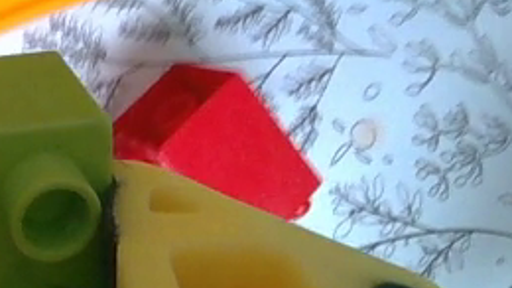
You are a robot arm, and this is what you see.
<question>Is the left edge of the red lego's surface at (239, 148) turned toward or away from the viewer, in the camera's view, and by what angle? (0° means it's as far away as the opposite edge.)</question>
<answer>Toward the viewer by 33 degrees</answer>
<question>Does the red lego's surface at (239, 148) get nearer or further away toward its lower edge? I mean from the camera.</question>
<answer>Further away</answer>
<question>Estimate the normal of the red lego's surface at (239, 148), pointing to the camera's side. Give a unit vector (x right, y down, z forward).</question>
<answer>(0.55, 0.14, -0.82)</answer>
